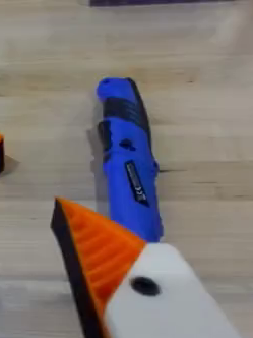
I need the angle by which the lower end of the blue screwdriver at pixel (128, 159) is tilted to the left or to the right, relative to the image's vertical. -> Right by 8 degrees
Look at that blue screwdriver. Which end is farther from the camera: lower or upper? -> Upper
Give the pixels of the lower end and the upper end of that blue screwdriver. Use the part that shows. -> (140, 243) and (117, 75)
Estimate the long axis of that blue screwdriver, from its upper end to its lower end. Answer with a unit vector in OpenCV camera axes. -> [0.12, 0.92, -0.38]
